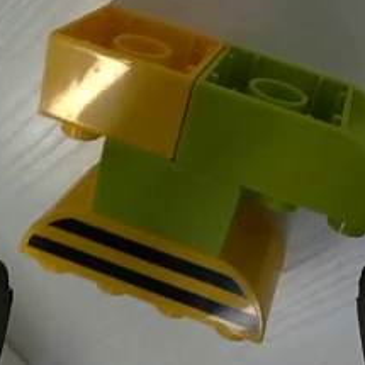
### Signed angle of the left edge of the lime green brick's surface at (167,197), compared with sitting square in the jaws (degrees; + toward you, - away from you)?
-14

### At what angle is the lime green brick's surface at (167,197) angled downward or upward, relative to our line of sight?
26° downward

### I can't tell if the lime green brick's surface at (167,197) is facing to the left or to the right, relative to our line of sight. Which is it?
to the left

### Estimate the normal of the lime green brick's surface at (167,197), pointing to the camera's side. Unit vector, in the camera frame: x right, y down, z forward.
[-0.28, 0.39, -0.88]

